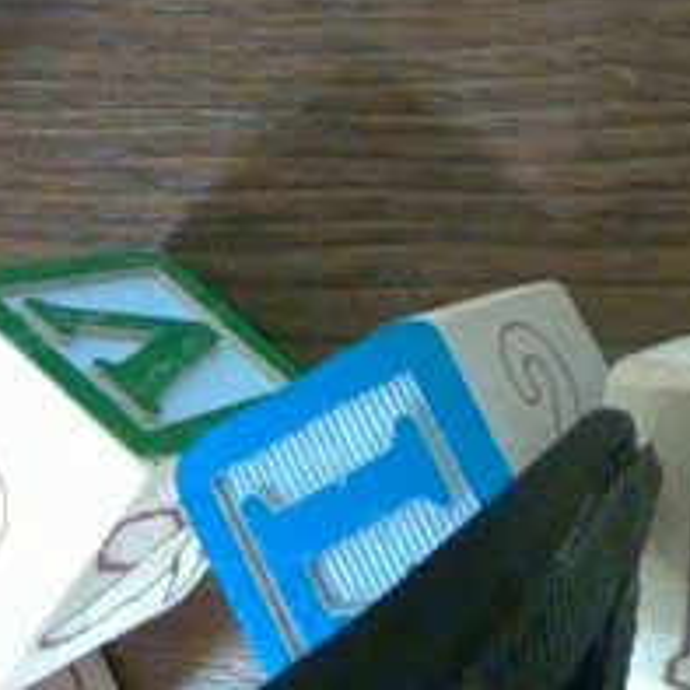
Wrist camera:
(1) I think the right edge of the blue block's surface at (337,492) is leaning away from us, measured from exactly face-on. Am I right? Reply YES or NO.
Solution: NO
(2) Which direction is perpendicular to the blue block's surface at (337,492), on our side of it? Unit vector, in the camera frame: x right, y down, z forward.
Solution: x=-0.51, y=0.10, z=-0.85
